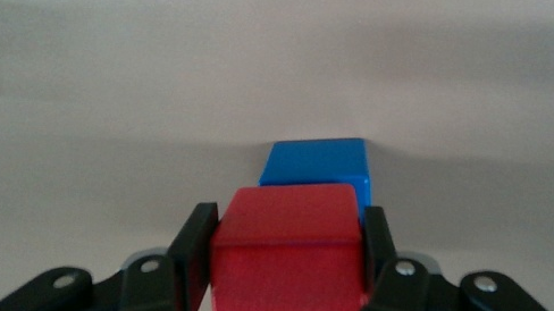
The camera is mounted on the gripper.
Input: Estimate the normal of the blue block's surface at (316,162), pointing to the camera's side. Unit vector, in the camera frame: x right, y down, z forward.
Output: (-0.08, -0.90, -0.42)
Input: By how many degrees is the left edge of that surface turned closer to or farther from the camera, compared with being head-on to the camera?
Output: farther by 7°
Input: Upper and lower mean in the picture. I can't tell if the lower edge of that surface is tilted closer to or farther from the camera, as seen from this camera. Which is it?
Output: closer
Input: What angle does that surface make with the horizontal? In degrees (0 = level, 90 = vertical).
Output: 87°
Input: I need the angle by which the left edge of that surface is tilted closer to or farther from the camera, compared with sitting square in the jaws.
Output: farther by 2°
